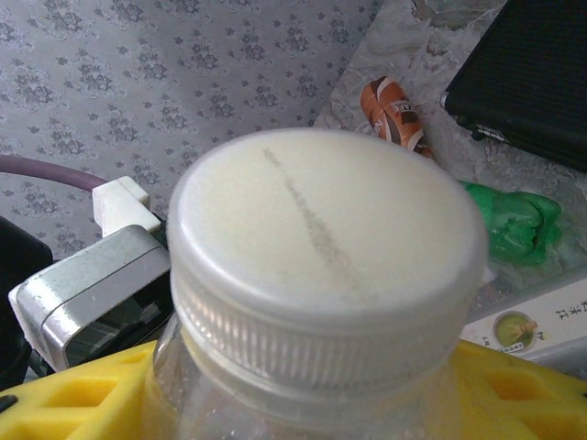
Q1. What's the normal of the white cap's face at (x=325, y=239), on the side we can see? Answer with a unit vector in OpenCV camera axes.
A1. [0.05, -0.69, -0.72]

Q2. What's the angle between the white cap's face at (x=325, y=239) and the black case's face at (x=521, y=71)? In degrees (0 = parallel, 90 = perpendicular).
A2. 55 degrees

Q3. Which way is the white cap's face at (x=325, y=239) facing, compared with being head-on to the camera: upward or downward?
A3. Up

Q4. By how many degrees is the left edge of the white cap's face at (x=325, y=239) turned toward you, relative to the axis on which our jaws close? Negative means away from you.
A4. 4

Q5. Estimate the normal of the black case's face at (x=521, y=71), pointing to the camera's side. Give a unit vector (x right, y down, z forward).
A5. [-0.77, -0.31, -0.55]

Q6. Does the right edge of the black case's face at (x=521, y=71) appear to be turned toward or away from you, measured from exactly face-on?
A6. Toward

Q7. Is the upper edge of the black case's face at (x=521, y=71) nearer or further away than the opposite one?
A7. Further away

